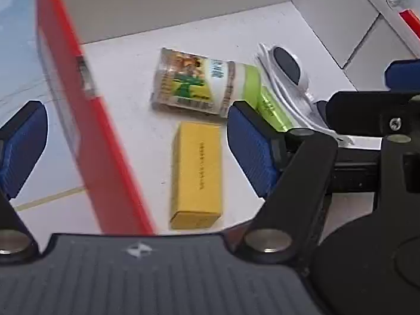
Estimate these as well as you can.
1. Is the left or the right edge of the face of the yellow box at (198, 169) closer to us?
Left
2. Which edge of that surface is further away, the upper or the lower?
Upper
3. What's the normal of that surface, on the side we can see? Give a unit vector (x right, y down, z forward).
[0.29, -0.40, -0.87]
